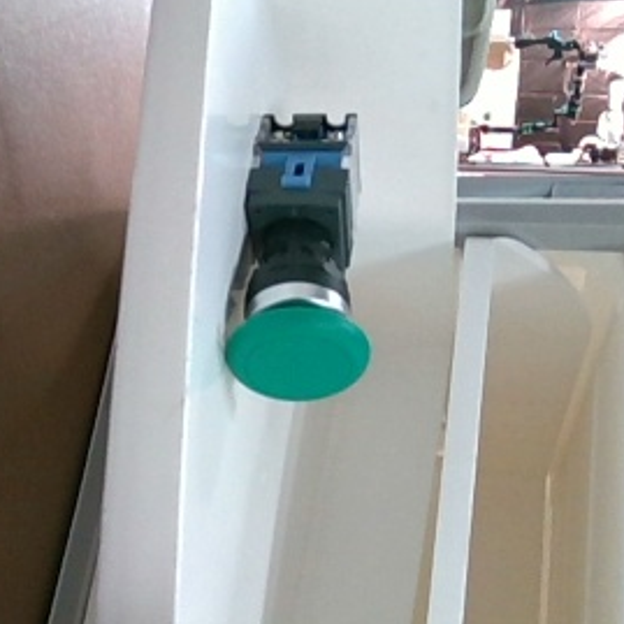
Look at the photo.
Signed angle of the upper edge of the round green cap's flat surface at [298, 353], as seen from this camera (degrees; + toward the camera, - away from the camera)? 46
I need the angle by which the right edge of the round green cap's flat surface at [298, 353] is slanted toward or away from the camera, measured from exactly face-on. 0 degrees
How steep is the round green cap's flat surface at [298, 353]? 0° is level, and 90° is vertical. 79 degrees
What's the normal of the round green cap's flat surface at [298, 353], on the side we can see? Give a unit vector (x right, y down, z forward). [0.02, 0.69, -0.73]
